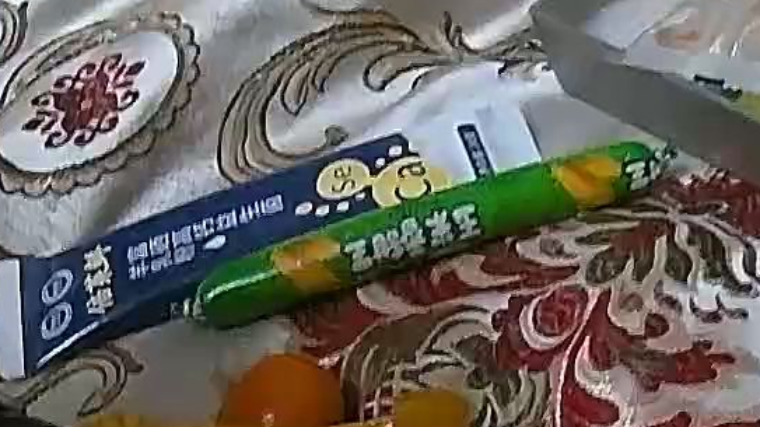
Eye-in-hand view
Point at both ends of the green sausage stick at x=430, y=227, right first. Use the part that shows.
x=673, y=156 and x=192, y=315
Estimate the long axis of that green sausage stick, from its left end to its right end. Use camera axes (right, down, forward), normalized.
(0.95, -0.31, -0.02)
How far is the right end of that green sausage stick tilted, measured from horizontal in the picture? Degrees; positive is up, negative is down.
18
